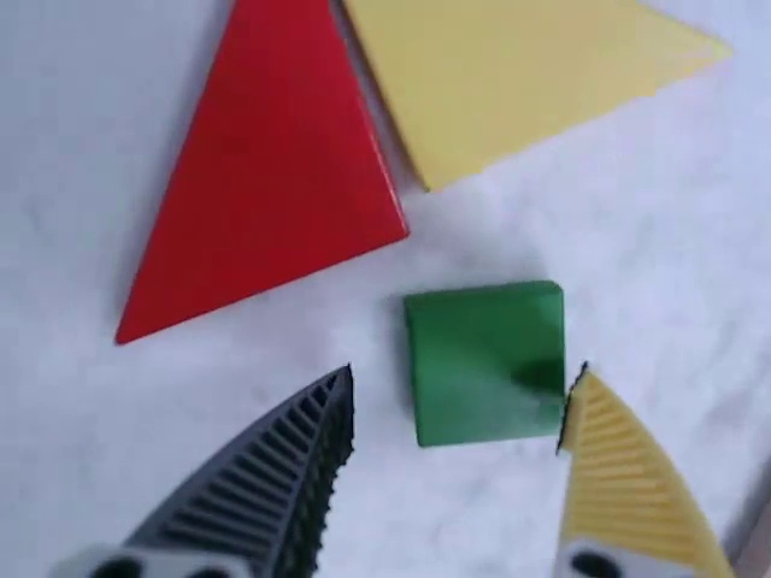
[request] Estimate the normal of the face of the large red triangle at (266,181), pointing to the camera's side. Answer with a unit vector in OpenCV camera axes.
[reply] [0.03, 0.23, -0.97]
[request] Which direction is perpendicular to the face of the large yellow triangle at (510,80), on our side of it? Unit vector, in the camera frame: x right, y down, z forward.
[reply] [0.07, 0.22, -0.97]
